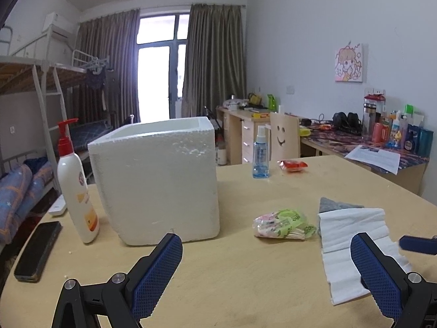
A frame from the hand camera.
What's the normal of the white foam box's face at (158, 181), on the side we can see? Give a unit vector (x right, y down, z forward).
(0.12, 0.32, -0.94)
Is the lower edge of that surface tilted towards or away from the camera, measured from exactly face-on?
Away.
